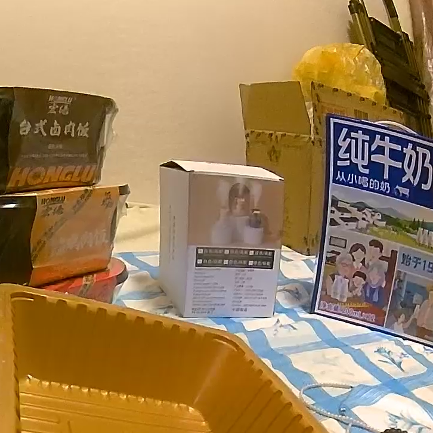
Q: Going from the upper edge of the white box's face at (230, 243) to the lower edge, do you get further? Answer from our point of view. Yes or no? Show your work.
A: Normal (right, down, forward): (0.35, 0.15, -0.92)
Result: yes
